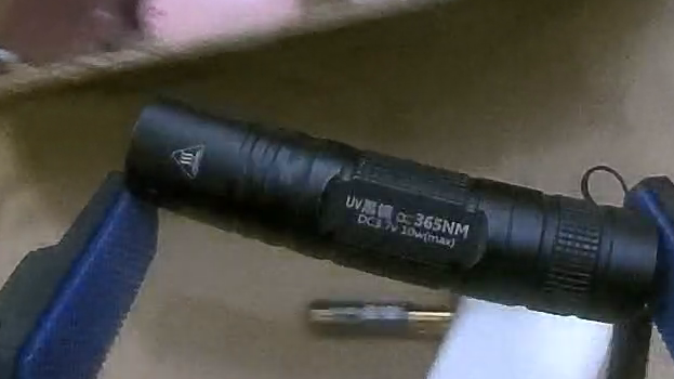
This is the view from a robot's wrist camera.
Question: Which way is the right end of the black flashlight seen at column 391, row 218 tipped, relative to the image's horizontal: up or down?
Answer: Down

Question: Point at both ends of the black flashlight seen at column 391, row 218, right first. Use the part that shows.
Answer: column 657, row 273 and column 131, row 139

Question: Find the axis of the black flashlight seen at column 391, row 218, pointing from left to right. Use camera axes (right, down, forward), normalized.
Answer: x=0.95, y=0.26, z=-0.15

